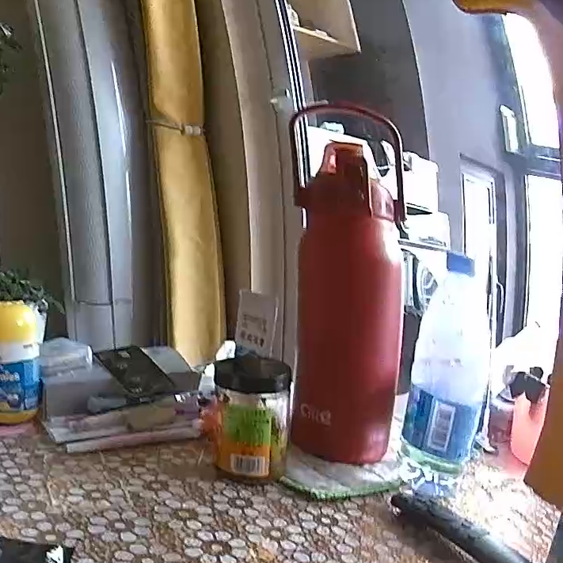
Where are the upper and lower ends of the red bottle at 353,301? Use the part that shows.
340,139 and 343,464

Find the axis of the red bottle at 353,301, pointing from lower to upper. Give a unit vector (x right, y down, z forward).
x=0.02, y=-1.00, z=-0.03

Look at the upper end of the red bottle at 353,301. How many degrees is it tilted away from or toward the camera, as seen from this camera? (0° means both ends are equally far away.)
Toward by 3°.

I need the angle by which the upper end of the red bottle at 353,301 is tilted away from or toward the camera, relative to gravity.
Away by 4°.

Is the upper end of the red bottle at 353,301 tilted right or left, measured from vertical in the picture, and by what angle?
0°.

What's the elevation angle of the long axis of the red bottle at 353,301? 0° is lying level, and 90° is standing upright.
85°.

